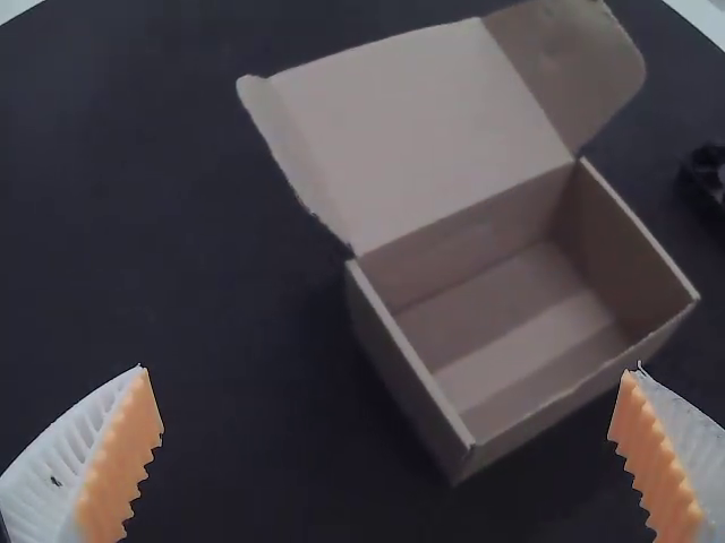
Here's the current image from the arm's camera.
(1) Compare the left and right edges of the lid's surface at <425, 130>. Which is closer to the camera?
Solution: left
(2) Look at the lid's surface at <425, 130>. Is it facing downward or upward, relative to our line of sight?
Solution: up
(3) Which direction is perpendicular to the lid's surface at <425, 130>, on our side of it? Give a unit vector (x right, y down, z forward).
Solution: x=0.08, y=-0.24, z=-0.97
